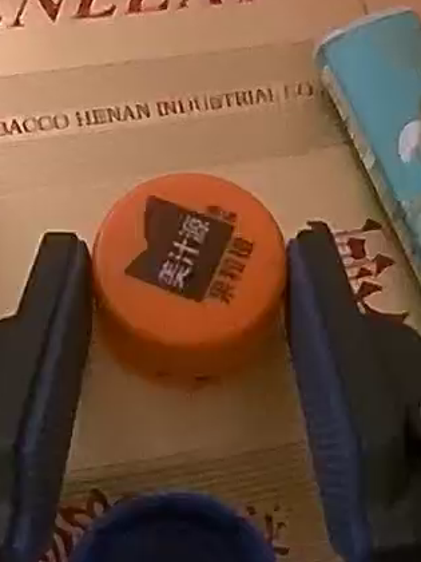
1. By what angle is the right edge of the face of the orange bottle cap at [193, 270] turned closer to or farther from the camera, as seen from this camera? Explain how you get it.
Normal (right, down, forward): (0.04, -0.25, -0.97)
Result: Farther by 1 degree
